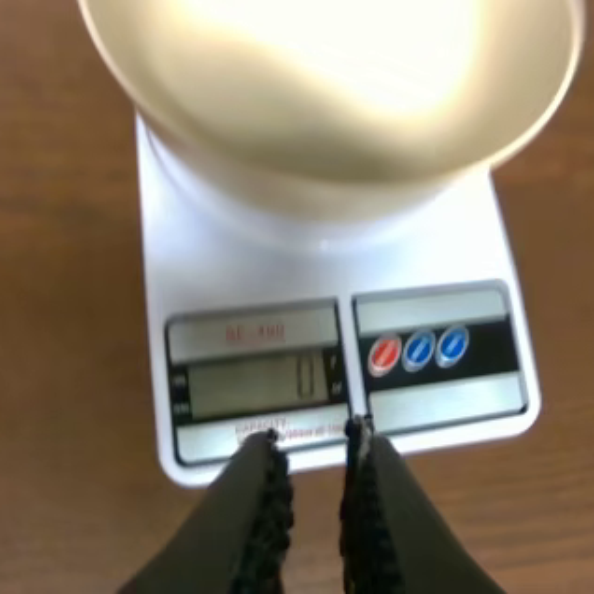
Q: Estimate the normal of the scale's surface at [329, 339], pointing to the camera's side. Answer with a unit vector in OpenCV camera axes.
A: [0.13, -0.21, -0.97]
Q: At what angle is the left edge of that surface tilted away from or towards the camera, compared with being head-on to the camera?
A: 11 deg towards.
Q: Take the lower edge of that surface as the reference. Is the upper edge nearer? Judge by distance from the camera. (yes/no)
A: No.
